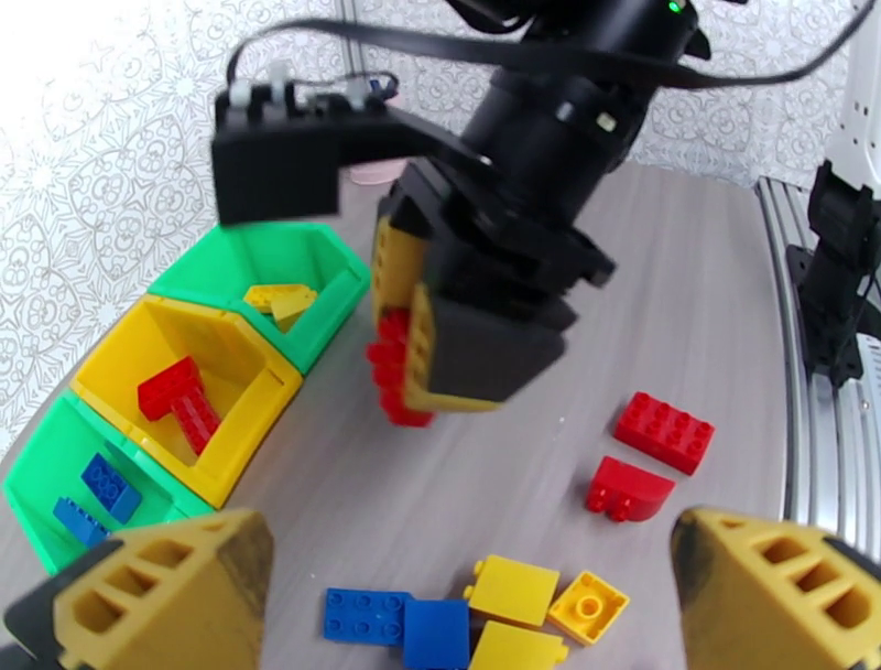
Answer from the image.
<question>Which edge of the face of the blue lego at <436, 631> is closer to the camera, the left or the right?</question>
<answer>Right.</answer>
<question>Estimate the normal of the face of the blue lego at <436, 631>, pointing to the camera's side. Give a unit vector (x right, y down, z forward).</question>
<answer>[-0.14, -0.70, -0.70]</answer>
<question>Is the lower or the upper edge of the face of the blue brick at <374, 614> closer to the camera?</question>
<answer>Lower.</answer>
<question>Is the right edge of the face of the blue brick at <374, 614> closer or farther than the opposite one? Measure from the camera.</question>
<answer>Closer.</answer>
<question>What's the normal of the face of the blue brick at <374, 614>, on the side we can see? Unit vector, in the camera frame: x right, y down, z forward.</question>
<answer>[-0.15, -0.70, -0.70]</answer>
